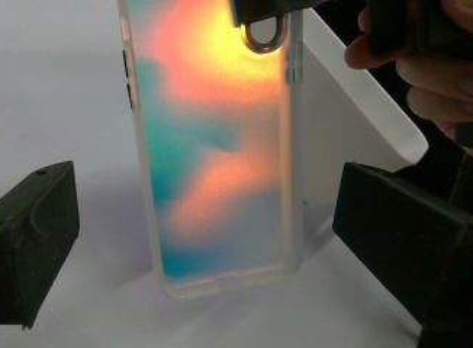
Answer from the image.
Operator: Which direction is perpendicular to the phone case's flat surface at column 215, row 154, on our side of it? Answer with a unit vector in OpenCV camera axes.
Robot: (0.34, 0.24, -0.91)
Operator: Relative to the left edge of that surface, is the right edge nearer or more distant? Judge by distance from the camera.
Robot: more distant
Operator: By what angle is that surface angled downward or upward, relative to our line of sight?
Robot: downward by 11°
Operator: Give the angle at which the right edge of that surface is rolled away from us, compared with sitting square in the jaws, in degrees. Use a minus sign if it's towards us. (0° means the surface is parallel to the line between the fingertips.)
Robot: 9
